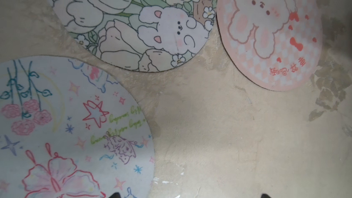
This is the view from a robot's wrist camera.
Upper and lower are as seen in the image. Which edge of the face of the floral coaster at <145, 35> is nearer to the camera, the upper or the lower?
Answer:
Lower
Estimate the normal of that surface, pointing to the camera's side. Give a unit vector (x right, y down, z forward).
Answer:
[0.13, -0.17, -0.98]
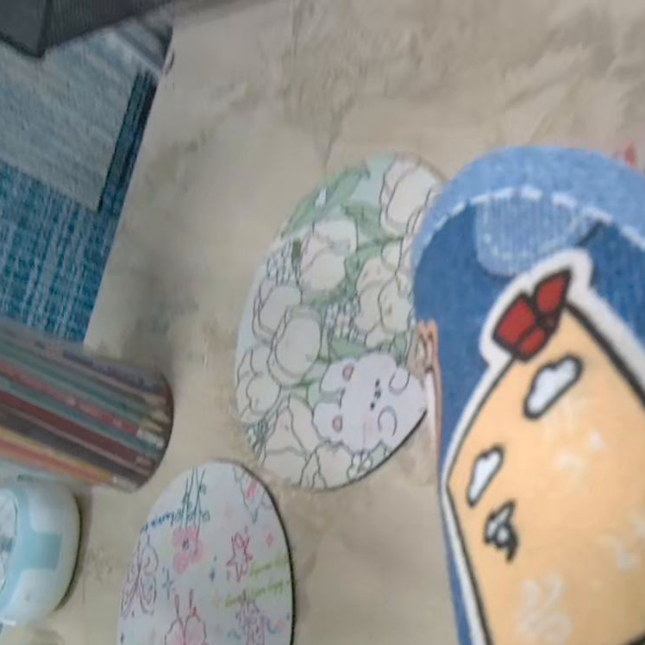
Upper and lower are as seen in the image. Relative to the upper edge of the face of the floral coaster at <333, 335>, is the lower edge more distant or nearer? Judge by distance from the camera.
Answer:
Nearer
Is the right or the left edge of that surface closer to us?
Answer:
Right
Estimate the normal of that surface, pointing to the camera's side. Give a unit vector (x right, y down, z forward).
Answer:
[-0.72, -0.37, -0.58]
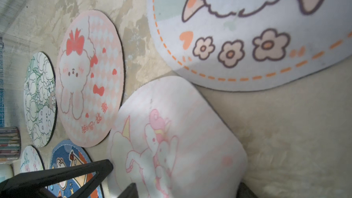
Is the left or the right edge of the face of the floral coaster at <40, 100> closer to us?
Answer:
Right
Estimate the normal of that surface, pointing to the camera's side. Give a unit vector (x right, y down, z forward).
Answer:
[-0.53, -0.09, -0.84]
